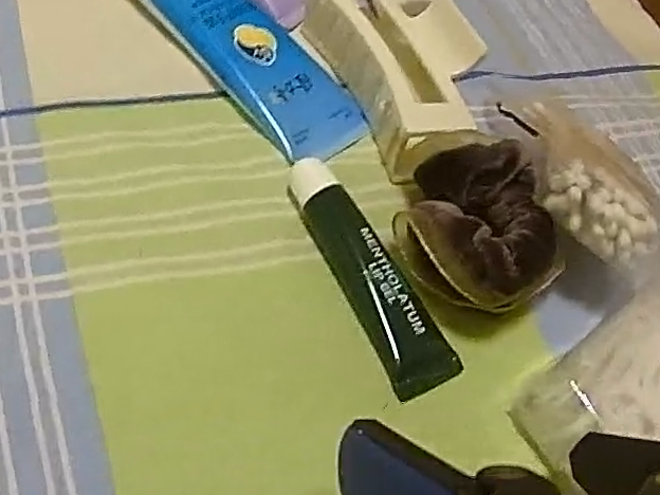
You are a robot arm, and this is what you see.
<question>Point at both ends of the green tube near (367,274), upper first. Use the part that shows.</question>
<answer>(297,160) and (432,390)</answer>
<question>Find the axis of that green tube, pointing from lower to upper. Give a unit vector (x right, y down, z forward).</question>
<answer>(-0.49, -0.82, 0.31)</answer>
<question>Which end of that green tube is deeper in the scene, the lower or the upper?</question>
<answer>upper</answer>
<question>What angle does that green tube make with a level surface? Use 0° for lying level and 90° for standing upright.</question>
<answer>4°</answer>
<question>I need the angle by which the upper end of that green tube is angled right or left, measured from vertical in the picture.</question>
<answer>30° left</answer>
